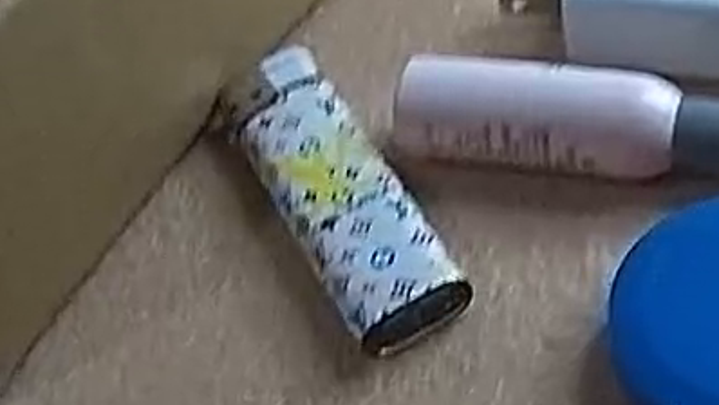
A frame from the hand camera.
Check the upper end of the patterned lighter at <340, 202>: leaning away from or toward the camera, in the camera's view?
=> Away from the camera
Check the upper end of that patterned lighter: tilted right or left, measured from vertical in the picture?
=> Left
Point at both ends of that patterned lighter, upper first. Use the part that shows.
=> <251, 66> and <430, 337>
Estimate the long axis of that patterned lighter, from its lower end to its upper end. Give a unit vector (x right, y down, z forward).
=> x=-0.41, y=-0.60, z=0.69
